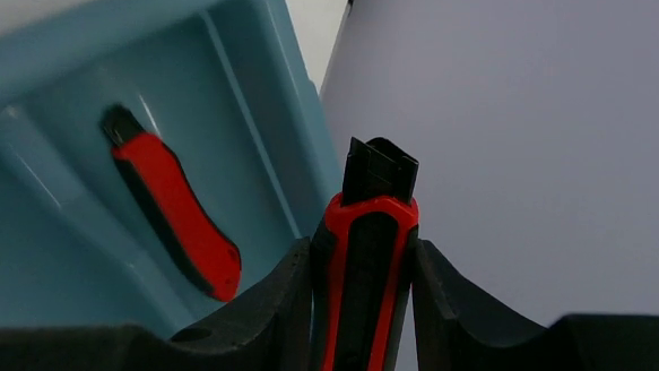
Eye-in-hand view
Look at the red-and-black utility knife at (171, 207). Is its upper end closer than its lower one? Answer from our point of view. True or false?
true

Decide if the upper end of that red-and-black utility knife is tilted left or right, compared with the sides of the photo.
left

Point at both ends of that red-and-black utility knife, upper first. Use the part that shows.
(108, 108) and (231, 299)

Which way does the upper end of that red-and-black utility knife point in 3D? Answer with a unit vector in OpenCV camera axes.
[-0.40, -0.85, -0.35]

